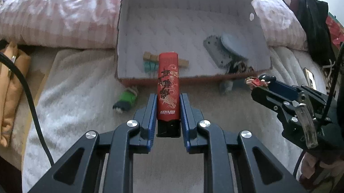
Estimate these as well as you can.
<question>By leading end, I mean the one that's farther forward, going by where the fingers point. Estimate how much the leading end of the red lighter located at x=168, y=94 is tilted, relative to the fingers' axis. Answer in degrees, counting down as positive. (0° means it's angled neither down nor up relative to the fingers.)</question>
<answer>-44</answer>
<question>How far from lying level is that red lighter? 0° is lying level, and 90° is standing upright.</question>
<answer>13°</answer>
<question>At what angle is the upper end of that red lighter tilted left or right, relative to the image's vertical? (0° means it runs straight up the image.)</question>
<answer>0°</answer>
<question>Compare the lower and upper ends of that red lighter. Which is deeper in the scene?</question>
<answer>Upper</answer>
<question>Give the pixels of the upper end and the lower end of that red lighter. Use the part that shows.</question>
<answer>x=168, y=52 and x=168, y=137</answer>
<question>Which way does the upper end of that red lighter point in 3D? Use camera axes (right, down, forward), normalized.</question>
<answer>(-0.01, -0.96, 0.28)</answer>
